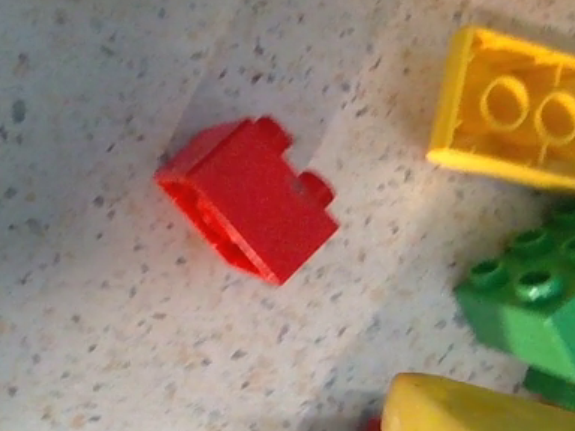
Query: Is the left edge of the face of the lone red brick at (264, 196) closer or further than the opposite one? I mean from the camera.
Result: closer
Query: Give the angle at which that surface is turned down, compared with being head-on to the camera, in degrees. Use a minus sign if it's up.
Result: -3
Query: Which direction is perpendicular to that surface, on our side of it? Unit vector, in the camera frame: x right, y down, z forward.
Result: x=0.41, y=-0.02, z=-0.91
